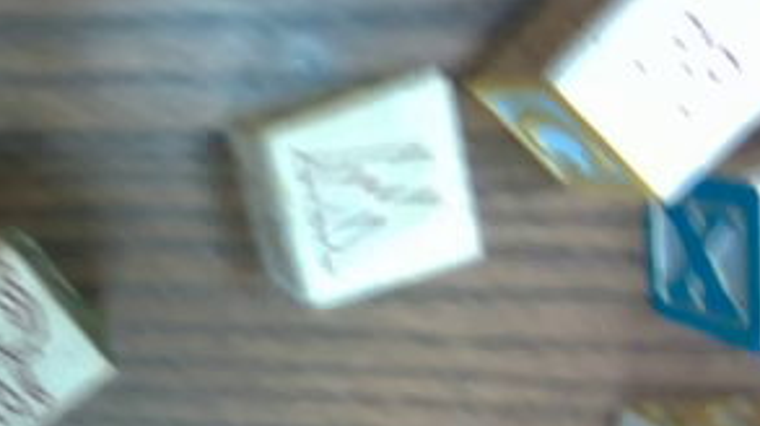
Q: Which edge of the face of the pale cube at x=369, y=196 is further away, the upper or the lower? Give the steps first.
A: Normal (right, down, forward): [0.31, 0.16, -0.94]
Result: lower
